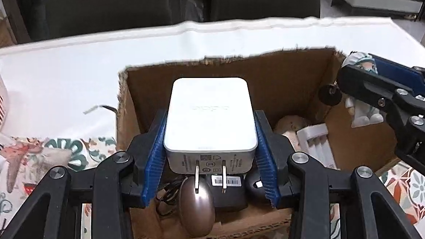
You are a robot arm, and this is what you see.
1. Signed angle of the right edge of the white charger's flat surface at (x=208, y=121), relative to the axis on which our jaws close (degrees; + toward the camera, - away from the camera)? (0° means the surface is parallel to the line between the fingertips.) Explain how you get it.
Normal (right, down, forward): x=0.03, y=-0.61, z=-0.79
Line between the fingertips: x=1.00, y=0.00, z=0.02
Result: -1
